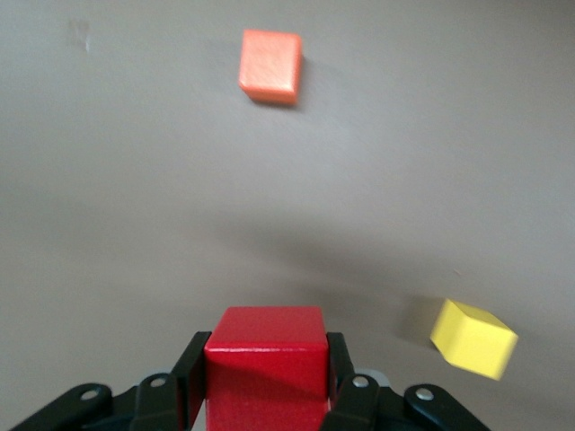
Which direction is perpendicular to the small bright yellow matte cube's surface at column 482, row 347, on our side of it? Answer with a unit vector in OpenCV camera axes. x=-0.08, y=0.10, z=-0.99
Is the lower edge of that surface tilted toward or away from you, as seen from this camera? Away from me
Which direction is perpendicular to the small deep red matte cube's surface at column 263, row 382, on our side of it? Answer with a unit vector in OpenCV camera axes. x=-0.01, y=0.04, z=-1.00
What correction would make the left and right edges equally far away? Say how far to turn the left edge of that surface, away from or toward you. Turn it 4° toward me
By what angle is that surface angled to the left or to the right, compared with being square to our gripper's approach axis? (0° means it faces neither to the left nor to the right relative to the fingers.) 0°
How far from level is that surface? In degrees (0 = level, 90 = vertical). 7°
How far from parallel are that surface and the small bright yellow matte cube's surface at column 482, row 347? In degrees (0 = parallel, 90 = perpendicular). 6°
